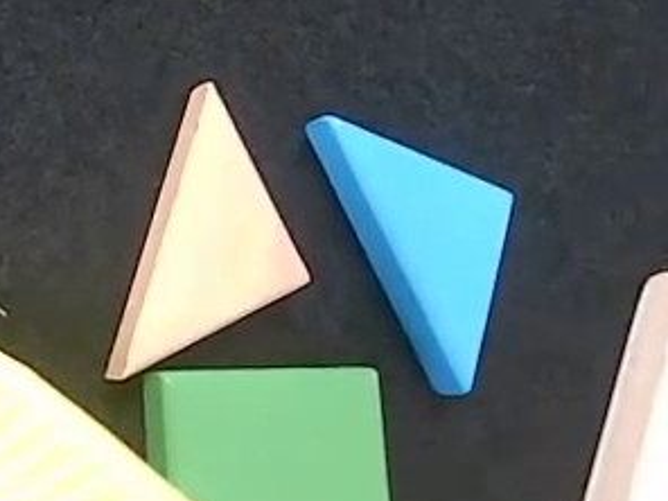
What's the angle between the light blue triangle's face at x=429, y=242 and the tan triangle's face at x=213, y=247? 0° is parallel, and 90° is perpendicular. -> 2 deg.
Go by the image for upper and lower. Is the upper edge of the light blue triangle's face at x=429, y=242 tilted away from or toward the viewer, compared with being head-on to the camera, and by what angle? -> Away from the viewer by 8 deg.
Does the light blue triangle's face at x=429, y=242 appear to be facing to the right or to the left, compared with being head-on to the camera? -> To the right.
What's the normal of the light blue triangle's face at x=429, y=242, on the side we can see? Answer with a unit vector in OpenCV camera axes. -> (0.46, -0.11, -0.88)
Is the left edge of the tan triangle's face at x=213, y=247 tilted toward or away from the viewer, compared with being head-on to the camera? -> Toward the viewer.
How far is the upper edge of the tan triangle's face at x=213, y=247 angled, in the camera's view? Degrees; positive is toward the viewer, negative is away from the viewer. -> -6
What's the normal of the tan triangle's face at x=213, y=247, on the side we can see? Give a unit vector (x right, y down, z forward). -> (0.49, -0.09, -0.87)
